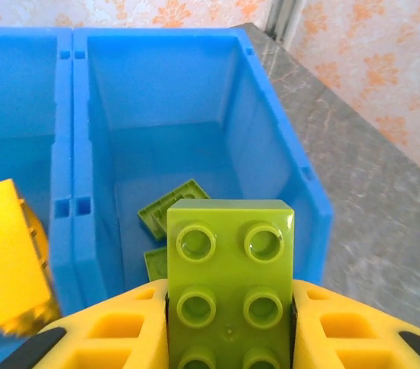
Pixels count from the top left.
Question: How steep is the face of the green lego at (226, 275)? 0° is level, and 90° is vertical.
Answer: 36 deg

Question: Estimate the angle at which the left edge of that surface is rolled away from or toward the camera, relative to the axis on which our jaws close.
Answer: Toward by 2 deg

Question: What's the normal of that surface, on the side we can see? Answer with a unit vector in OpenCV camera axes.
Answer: (-0.05, 0.03, -1.00)

